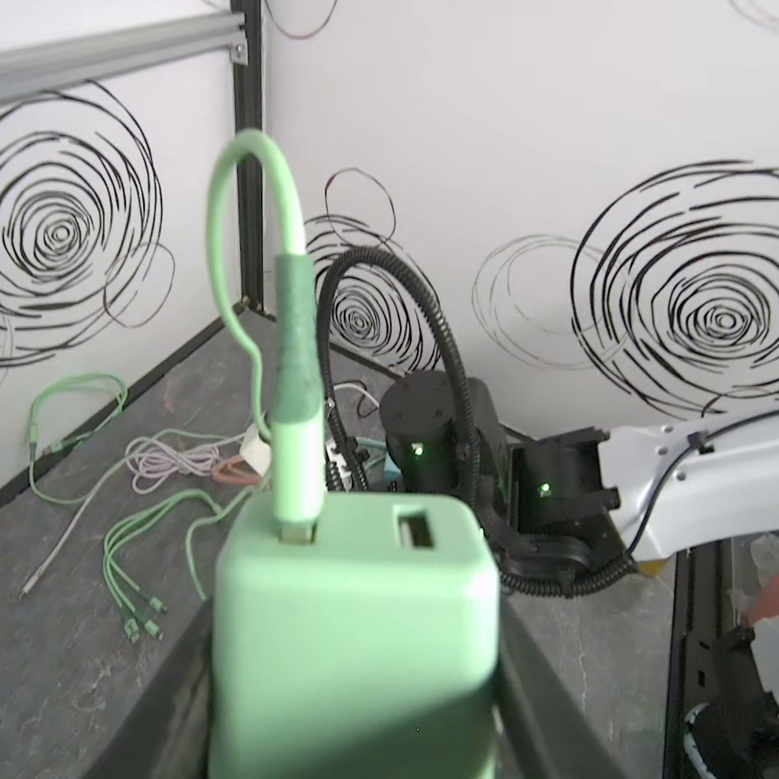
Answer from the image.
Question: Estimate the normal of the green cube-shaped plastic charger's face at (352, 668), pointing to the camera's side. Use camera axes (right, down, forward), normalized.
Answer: [0.05, 0.23, -0.97]

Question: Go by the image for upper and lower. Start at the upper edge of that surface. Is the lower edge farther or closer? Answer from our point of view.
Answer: Farther.

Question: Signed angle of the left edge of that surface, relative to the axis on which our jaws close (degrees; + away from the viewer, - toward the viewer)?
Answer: 1

